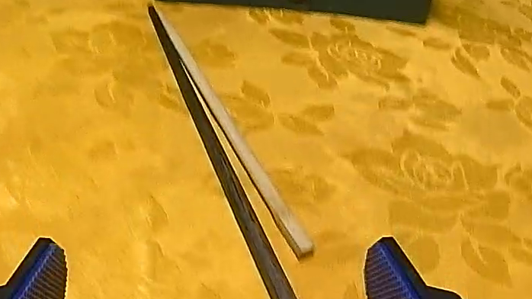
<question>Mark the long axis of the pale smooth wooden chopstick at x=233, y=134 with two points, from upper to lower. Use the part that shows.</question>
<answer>x=158, y=12 and x=307, y=256</answer>
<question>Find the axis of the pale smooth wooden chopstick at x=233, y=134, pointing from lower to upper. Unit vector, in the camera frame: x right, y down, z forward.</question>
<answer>(-0.43, -0.65, 0.63)</answer>
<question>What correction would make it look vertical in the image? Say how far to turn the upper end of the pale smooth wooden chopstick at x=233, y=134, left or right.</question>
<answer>turn it 31 degrees right</answer>
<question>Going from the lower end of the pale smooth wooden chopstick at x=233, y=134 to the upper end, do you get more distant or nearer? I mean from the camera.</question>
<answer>more distant</answer>
